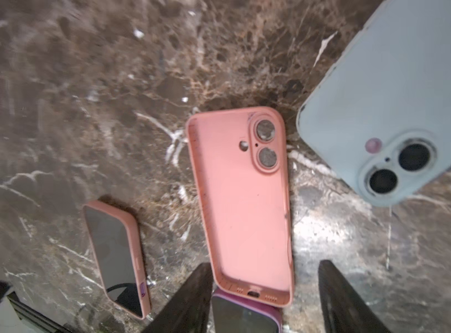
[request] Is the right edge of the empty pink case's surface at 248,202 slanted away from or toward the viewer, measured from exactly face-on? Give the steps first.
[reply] Normal (right, down, forward): (-0.51, 0.31, -0.80)
Result: Toward.
